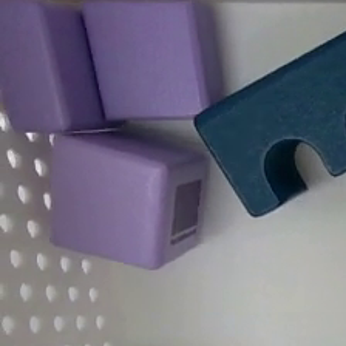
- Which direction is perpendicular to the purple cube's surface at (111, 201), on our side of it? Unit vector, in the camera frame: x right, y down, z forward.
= x=-0.49, y=0.05, z=-0.87
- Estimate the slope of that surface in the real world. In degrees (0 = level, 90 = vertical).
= 15 degrees
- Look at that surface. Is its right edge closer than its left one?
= Yes
